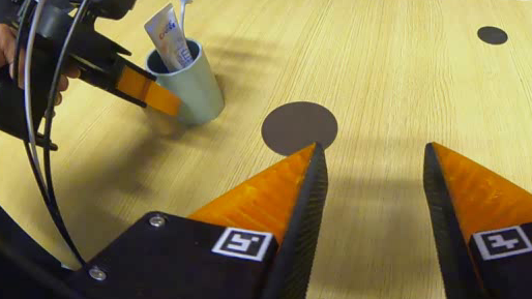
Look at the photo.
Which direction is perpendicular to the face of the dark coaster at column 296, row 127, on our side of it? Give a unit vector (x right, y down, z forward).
x=-0.24, y=-0.51, z=-0.83

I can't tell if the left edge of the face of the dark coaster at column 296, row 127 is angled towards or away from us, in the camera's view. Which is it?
Away

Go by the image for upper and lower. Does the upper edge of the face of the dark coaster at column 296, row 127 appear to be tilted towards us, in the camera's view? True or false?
False

